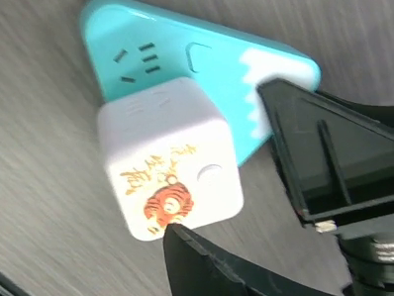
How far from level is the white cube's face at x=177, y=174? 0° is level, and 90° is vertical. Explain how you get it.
Normal (right, down, forward): x=0.25, y=0.38, z=-0.89
Up: x=0.47, y=0.41, z=-0.78
Result: 14 degrees
